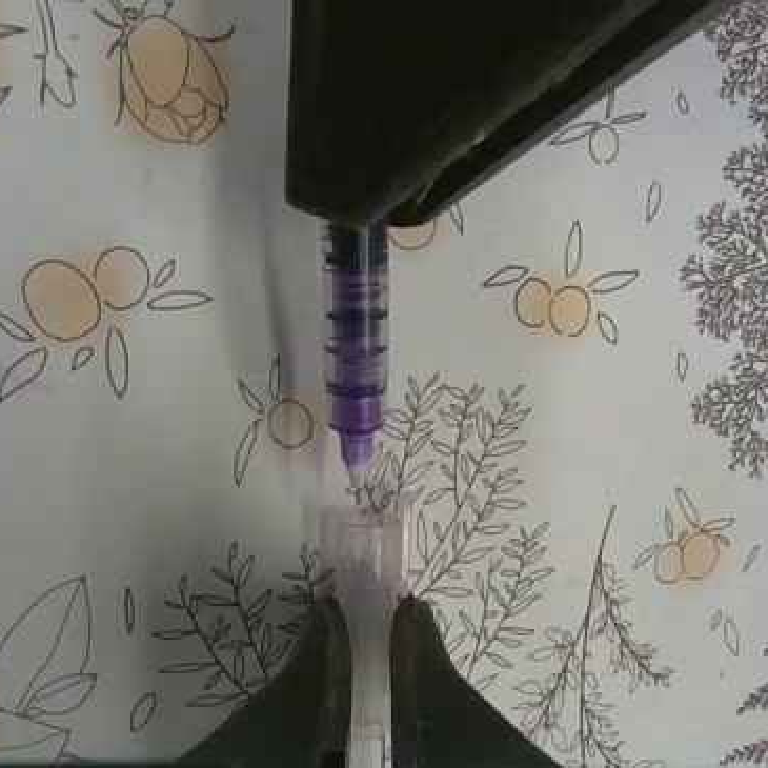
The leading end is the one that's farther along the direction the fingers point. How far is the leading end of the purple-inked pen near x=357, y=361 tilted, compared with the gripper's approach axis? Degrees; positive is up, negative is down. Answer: 68
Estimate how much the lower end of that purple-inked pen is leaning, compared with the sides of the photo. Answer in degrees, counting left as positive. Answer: 0
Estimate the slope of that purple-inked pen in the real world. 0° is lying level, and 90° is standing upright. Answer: 18 degrees
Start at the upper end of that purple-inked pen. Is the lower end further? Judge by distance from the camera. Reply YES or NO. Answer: YES
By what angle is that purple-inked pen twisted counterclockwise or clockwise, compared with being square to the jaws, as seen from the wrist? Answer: clockwise by 1 degree
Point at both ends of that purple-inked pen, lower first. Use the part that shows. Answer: x=356, y=491 and x=358, y=224
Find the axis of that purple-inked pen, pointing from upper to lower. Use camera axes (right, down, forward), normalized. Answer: [-0.02, 0.94, 0.33]
